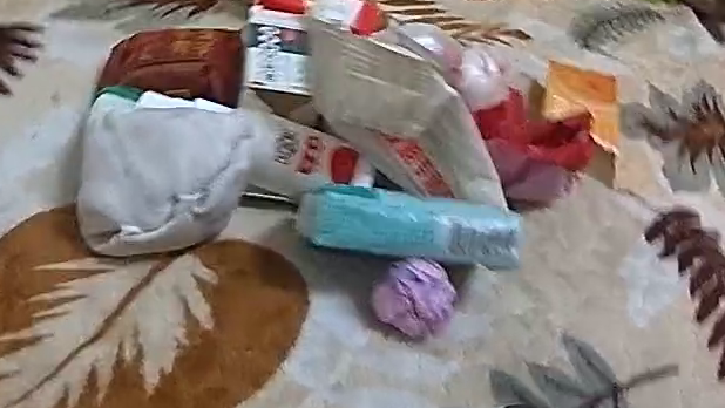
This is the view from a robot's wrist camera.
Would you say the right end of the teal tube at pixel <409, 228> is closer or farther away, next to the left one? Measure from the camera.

farther away

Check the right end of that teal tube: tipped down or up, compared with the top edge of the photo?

down

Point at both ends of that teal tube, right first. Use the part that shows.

<521, 244> and <297, 211>

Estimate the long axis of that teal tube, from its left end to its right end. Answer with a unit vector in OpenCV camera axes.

[0.97, 0.14, 0.20]

